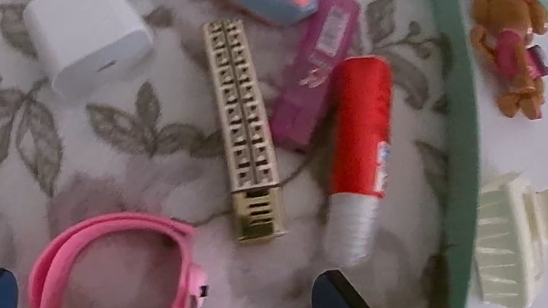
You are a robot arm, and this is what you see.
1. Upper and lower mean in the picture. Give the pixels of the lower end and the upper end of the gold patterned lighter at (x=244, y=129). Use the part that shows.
(x=262, y=240) and (x=220, y=20)
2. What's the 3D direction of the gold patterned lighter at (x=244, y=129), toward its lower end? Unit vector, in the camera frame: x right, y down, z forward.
x=0.19, y=0.95, z=-0.23
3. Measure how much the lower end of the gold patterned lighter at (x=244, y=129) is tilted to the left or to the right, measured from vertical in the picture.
Right by 11°
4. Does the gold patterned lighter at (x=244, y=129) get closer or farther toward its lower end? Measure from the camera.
Closer
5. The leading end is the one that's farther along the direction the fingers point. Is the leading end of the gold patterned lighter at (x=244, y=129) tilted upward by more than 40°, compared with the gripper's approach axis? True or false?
True
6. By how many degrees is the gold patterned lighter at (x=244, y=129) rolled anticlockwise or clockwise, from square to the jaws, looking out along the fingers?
Anticlockwise by 7°
